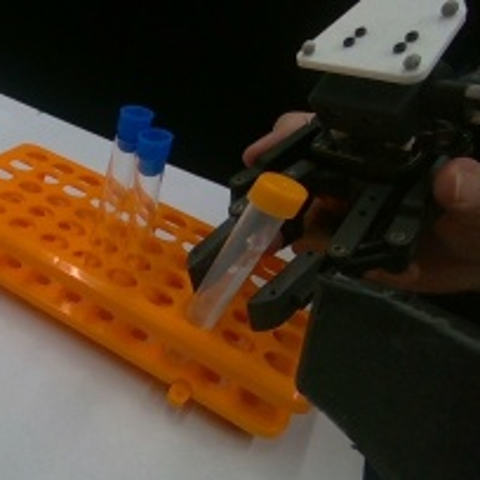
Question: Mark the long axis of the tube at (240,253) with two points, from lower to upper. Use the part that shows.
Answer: (196,324) and (288,176)

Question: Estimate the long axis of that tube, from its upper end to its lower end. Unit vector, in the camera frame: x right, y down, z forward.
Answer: (-0.43, 0.79, 0.44)

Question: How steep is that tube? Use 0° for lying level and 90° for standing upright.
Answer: 89°

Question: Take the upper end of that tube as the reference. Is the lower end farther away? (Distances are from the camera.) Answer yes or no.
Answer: Yes

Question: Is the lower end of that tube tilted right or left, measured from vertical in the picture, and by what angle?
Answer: 32° left

